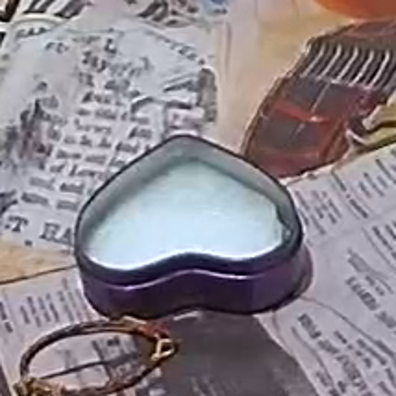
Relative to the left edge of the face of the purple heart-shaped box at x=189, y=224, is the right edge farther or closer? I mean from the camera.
closer
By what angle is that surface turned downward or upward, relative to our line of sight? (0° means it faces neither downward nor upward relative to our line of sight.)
up by 47 degrees
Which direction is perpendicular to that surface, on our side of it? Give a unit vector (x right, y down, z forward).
[-0.11, -0.75, -0.66]
